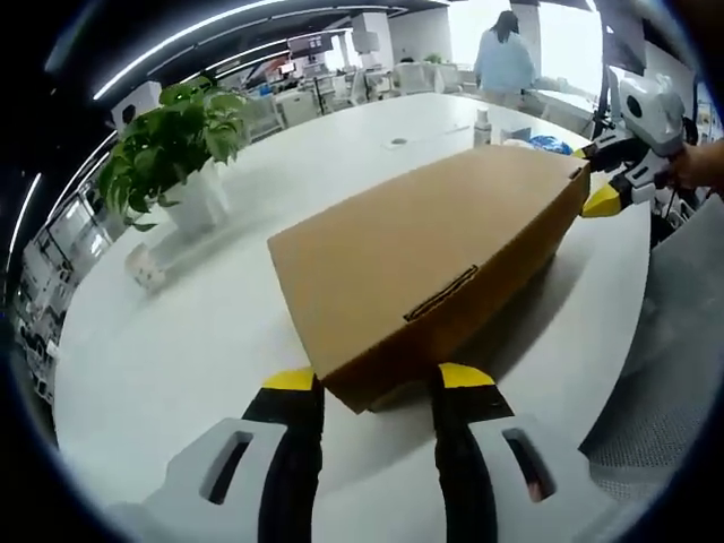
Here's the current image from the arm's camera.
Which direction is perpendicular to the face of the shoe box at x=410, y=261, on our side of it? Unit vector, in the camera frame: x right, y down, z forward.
x=-0.28, y=-0.73, z=-0.62
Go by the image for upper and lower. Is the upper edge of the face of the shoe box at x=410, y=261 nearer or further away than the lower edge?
Further away.
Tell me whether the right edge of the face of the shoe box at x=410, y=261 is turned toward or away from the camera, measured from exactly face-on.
Toward the camera.
